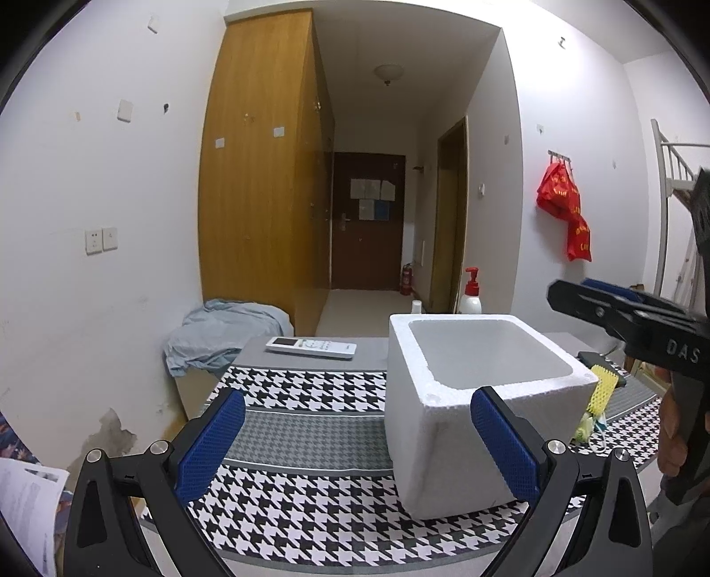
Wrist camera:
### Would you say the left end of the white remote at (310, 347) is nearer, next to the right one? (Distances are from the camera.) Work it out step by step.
Ends: left (266, 343); right (355, 351)
Axis, right to left (right, down, forward): [-0.99, -0.06, 0.08]
Result: no

